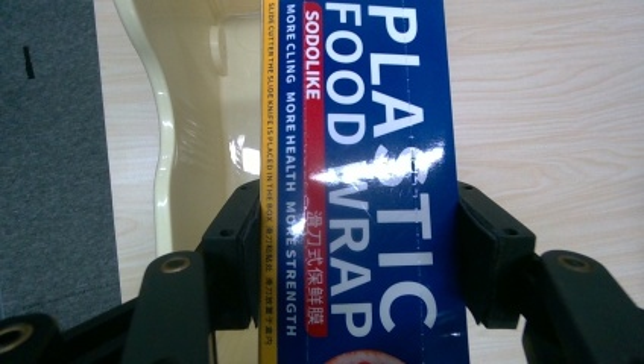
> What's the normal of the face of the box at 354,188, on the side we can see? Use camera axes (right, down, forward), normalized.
(0.08, -0.16, -0.98)
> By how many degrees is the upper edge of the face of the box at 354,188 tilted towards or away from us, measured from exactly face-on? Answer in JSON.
{"direction": "away", "degrees": 8}
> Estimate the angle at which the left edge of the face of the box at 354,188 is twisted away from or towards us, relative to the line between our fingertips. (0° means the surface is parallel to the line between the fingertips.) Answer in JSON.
{"direction": "towards", "degrees": 5}
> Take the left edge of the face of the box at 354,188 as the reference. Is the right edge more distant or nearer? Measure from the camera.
more distant
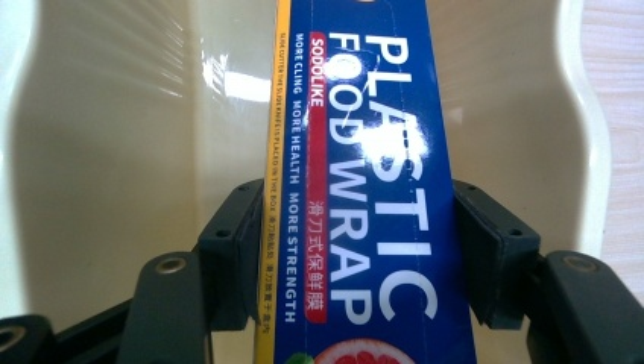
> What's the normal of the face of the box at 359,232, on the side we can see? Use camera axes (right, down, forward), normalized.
(0.12, -0.35, -0.93)
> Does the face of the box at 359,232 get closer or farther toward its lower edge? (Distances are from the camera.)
closer
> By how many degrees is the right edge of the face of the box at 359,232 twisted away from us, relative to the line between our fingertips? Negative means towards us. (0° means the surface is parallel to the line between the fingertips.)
7
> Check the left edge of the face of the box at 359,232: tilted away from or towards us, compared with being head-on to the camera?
towards
